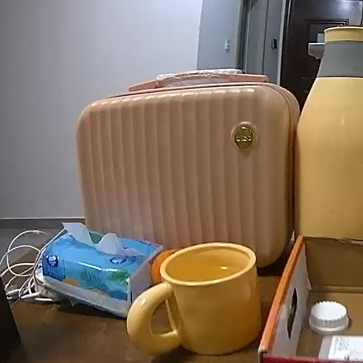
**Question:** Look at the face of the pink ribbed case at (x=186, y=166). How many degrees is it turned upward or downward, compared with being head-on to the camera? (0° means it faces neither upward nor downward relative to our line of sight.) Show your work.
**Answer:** Normal (right, down, forward): (-0.39, 0.21, -0.89)
Result: 11 degrees downward

